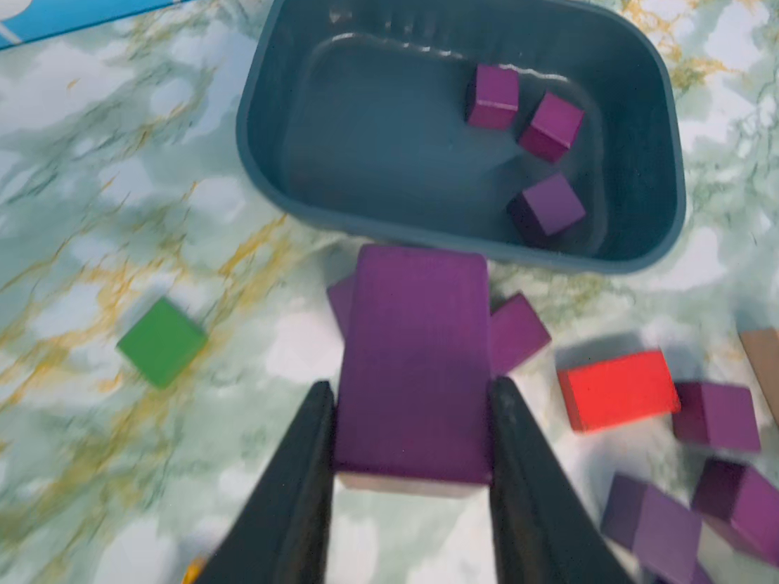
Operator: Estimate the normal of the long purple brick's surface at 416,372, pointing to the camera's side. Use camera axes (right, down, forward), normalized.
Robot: [-0.01, -0.40, -0.92]
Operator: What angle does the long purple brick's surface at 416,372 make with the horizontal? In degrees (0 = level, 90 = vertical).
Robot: 16°.
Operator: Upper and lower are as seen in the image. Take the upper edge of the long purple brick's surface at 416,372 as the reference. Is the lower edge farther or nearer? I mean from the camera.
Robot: Nearer.
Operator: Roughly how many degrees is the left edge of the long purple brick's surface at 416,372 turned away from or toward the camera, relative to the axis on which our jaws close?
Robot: 1° toward.
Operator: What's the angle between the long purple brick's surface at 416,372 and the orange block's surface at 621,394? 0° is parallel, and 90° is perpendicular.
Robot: 20°.
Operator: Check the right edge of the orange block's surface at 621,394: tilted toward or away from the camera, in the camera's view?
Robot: Away.
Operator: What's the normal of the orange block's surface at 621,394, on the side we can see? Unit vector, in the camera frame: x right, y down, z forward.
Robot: [0.12, -0.09, -0.99]
